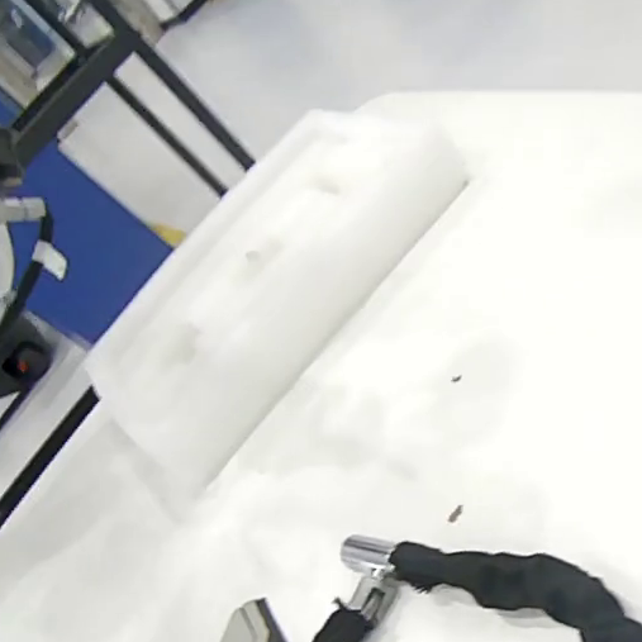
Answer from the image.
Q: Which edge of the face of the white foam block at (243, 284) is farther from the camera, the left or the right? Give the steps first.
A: Normal (right, down, forward): [-0.64, -0.64, -0.42]
Result: left
